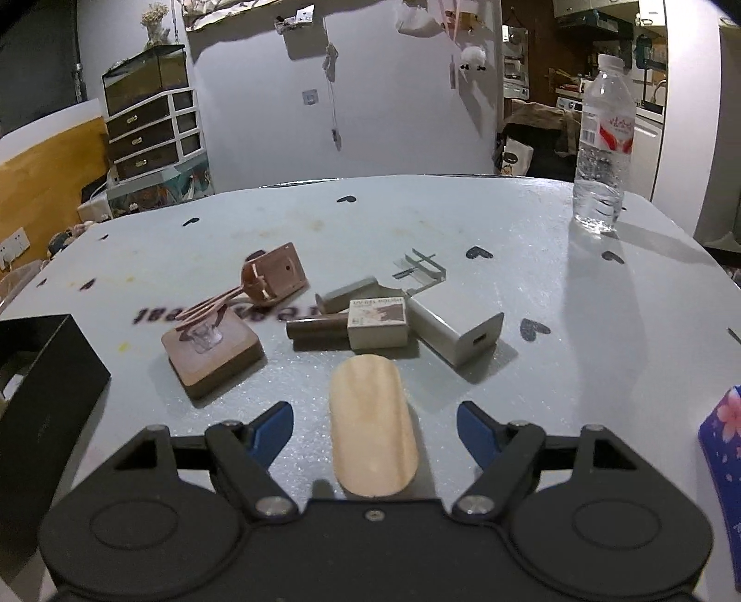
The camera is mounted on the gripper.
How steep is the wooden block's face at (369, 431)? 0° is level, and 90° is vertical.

0 degrees

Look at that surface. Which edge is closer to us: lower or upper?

lower

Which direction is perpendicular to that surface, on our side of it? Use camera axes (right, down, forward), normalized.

(-0.10, -0.79, -0.61)

